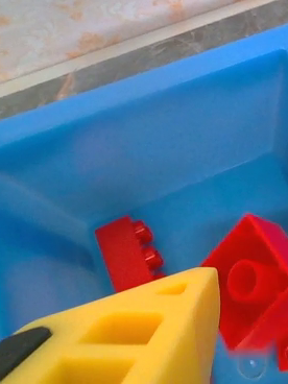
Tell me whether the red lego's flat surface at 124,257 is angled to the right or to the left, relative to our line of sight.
Left.
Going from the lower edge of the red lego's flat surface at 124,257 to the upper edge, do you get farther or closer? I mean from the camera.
Farther.
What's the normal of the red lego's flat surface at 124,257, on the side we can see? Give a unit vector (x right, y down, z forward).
x=-0.26, y=-0.29, z=-0.92
